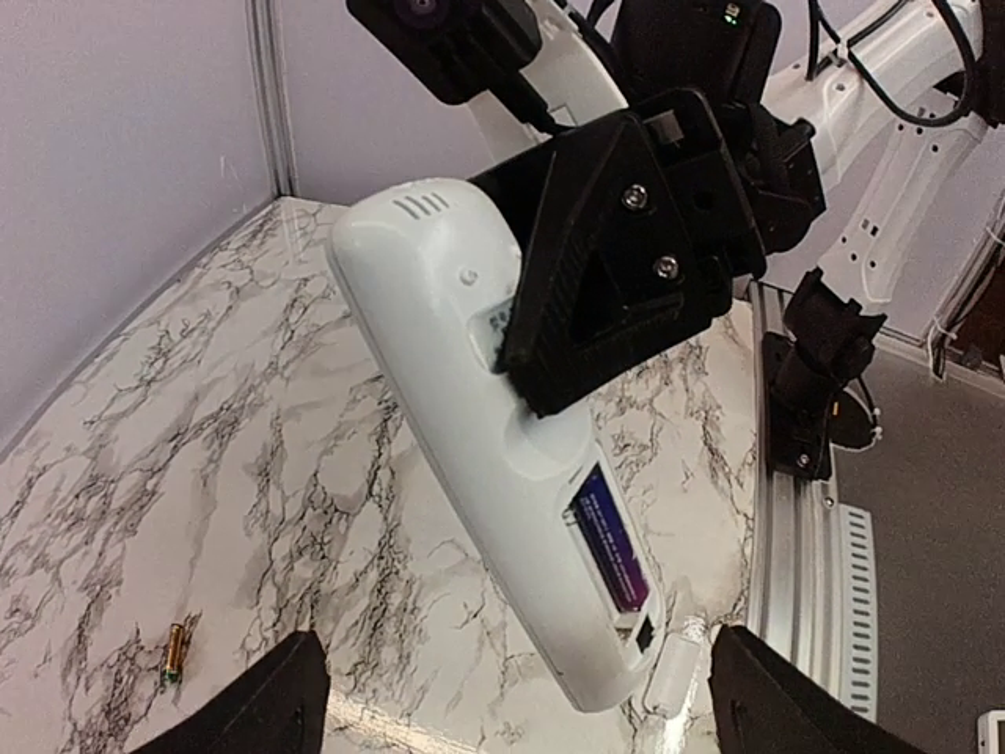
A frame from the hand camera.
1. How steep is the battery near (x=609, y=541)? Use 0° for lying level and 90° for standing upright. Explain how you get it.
Ends: upper (x=582, y=471); lower (x=635, y=612)
Axis, lower to upper (right, down, forward): x=-0.38, y=-0.89, z=-0.26
Up: x=0.05, y=-0.69, z=-0.72
Result: 51°
